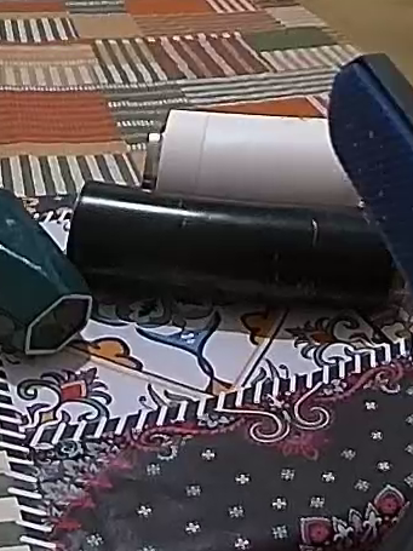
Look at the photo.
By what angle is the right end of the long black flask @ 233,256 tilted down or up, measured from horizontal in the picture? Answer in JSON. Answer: {"direction": "down", "degrees": 3}
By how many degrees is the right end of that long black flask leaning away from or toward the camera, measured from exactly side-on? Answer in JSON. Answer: {"direction": "toward", "degrees": 1}
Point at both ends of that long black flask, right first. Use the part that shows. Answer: 400,258 and 66,240
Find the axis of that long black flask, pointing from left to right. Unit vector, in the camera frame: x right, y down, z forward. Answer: (0.99, 0.10, -0.05)
